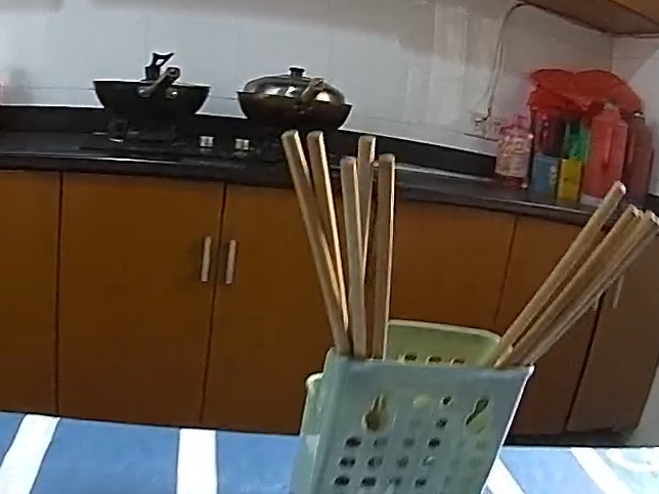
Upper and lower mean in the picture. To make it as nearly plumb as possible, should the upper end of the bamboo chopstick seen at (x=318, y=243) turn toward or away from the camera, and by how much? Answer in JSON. {"turn": "away", "degrees": 12}
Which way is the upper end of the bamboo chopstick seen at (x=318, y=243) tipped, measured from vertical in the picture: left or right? Left
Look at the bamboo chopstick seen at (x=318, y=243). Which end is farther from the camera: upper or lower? Lower
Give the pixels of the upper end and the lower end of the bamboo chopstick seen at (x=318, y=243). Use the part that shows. (x=288, y=131) and (x=344, y=355)
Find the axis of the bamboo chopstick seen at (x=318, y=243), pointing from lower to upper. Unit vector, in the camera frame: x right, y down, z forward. x=-0.22, y=-0.91, z=-0.36
